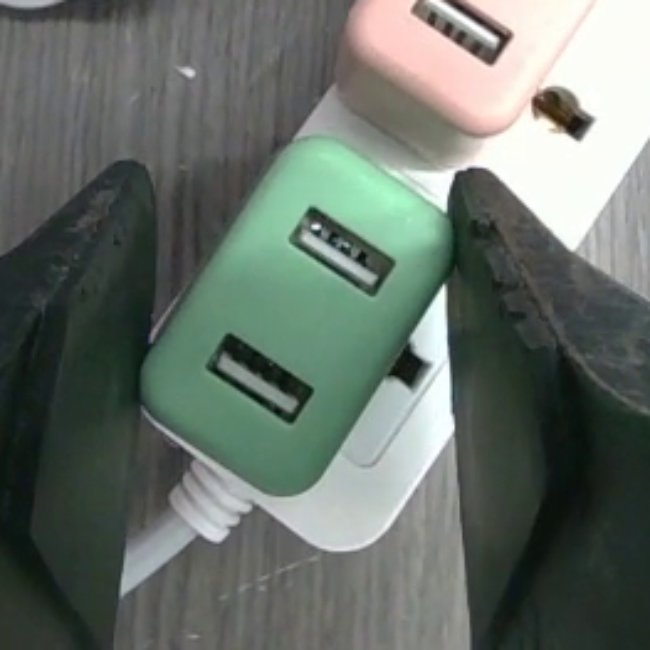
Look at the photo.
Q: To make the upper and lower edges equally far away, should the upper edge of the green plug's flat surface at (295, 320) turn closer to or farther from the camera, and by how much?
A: turn it farther from the camera by 5 deg
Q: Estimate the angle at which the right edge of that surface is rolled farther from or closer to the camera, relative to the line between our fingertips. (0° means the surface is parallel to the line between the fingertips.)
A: 0 deg
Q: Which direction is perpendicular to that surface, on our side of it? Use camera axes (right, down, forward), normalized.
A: (0.01, 0.09, -1.00)
